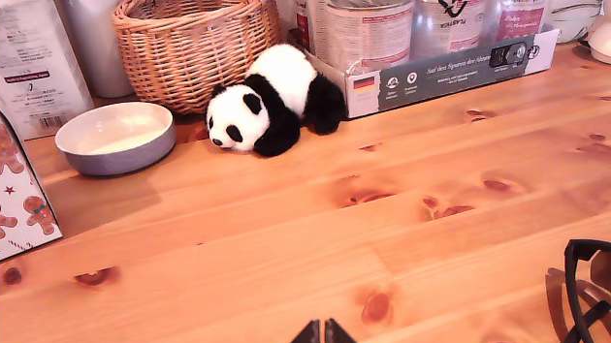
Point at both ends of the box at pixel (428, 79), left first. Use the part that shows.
(316, 106) and (560, 47)
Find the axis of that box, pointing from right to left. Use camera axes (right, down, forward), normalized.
[-0.94, 0.25, -0.25]
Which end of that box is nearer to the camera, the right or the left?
Left.
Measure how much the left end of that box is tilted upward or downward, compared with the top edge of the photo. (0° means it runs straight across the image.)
Down by 14°.
